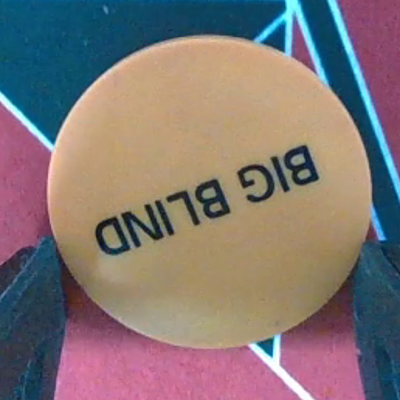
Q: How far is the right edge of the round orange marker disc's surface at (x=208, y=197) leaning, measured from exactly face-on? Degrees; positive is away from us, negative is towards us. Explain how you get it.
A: Normal (right, down, forward): (-0.01, 0.35, -0.94)
Result: 0
